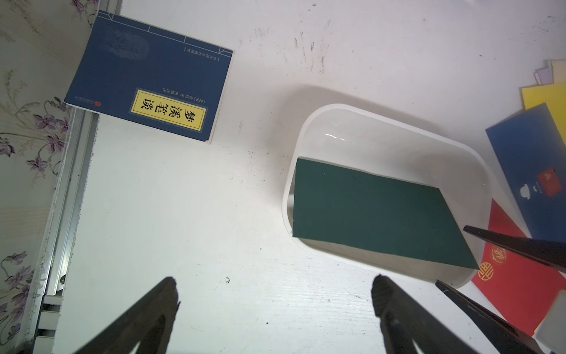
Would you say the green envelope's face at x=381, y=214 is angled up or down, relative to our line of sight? Up.
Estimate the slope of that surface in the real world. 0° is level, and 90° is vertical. 36 degrees.
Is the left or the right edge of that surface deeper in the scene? The right edge.
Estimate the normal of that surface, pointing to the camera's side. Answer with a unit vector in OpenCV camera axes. [0.19, -0.63, -0.75]
